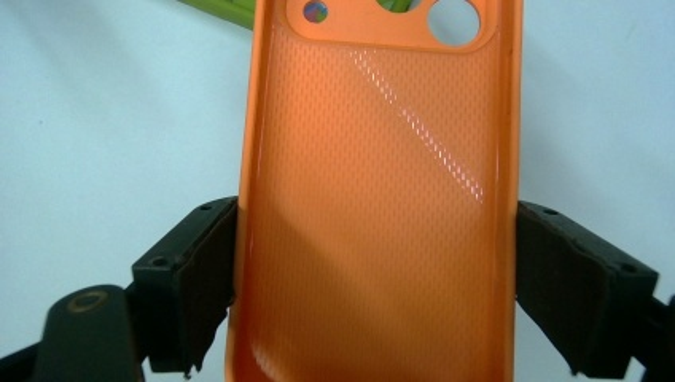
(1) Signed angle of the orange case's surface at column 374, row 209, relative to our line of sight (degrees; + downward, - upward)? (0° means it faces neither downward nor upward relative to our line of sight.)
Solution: -2
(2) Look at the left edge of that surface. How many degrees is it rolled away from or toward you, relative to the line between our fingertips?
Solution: Away from me by 1°.
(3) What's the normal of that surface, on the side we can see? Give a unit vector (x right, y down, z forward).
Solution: [-0.01, -0.09, -1.00]
